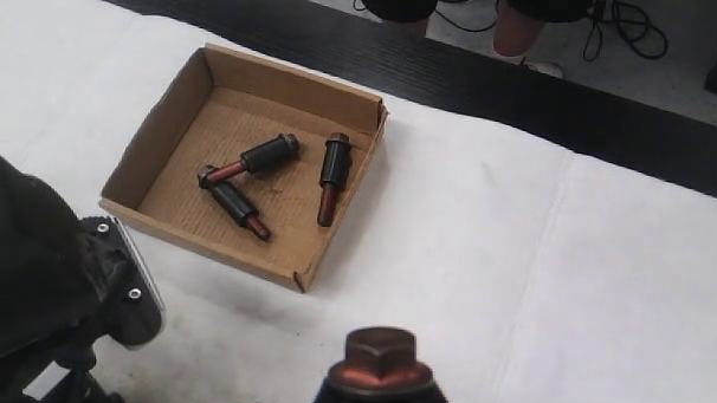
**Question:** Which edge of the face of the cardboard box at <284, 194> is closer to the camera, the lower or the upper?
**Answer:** lower

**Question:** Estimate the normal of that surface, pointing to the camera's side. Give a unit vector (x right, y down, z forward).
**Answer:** x=-0.05, y=-0.46, z=-0.89

